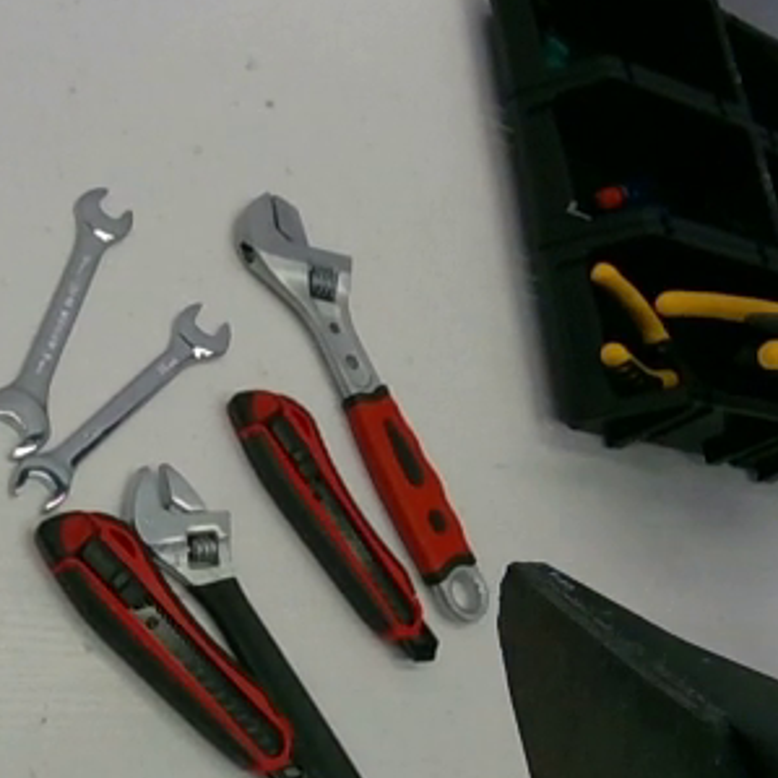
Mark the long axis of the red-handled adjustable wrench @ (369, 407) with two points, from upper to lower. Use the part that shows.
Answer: (264, 194) and (475, 620)
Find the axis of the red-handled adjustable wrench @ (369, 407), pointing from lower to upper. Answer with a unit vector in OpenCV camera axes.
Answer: (-0.44, -0.88, 0.15)
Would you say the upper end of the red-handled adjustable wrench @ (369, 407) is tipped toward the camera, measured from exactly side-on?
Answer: No.
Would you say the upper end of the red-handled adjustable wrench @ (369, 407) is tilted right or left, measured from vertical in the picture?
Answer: Left.
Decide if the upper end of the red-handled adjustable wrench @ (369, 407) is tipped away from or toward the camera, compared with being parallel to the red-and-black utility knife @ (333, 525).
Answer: Away.
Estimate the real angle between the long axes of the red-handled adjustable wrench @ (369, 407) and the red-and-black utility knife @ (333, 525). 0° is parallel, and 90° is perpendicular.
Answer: 11 degrees.
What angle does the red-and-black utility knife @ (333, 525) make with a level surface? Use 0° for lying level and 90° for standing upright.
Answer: 1 degree.
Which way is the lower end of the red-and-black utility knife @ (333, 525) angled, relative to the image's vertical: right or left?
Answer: Right.
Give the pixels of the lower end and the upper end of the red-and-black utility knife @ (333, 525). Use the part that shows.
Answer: (423, 664) and (244, 389)
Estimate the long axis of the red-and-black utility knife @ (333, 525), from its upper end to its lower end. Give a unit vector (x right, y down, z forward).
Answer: (0.55, 0.84, 0.01)
